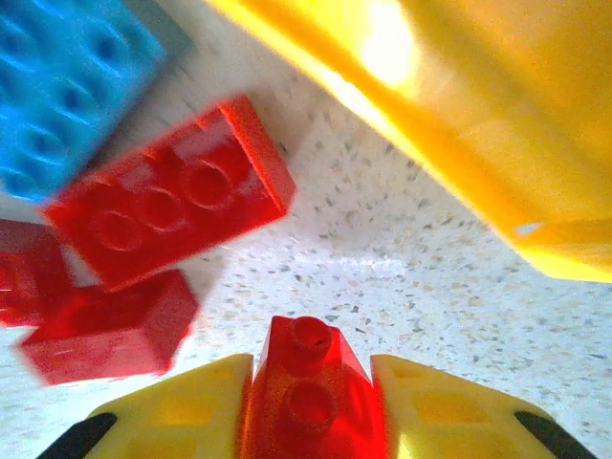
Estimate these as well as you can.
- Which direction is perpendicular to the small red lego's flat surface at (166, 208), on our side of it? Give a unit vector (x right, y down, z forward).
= [-0.15, 0.40, -0.91]
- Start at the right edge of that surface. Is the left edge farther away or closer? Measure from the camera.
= farther away
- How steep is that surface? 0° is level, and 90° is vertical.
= 4°
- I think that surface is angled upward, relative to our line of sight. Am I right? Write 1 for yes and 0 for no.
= 0
